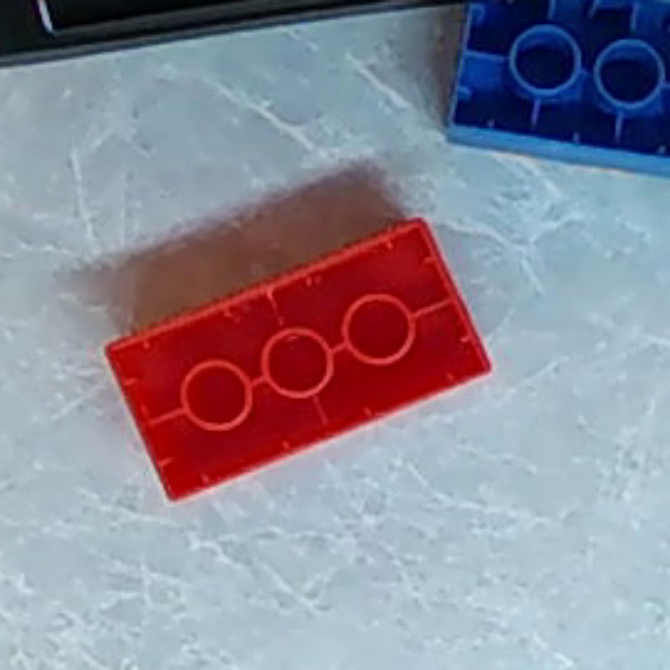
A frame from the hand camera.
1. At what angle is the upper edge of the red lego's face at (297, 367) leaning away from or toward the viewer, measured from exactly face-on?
Away from the viewer by 2 deg
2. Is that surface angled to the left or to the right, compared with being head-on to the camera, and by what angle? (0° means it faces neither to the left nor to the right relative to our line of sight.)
To the left by 2 deg
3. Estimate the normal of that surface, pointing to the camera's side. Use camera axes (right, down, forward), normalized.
x=-0.02, y=-0.05, z=-1.00
